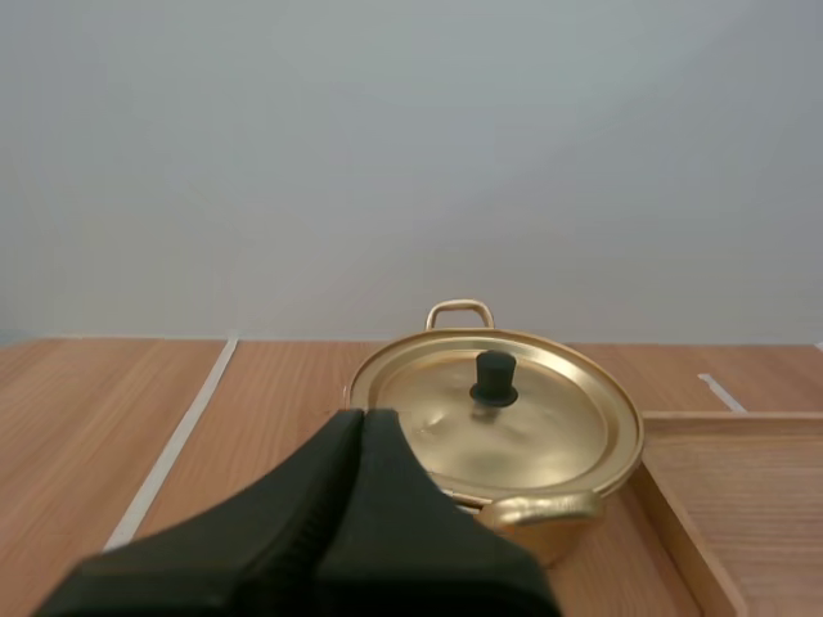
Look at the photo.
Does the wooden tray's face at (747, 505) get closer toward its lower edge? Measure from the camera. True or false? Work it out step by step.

Normal (right, down, forward): x=0.03, y=-0.91, z=-0.42
Result: true

